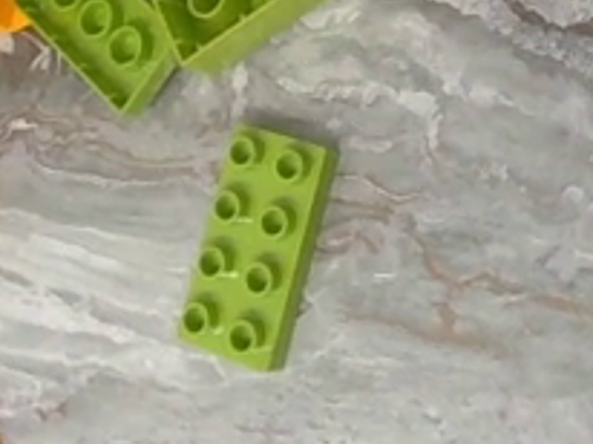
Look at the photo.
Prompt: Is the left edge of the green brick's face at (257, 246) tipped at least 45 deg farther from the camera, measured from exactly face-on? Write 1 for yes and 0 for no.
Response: 0

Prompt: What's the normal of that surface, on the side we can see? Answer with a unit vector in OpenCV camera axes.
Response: x=-0.46, y=-0.03, z=-0.89

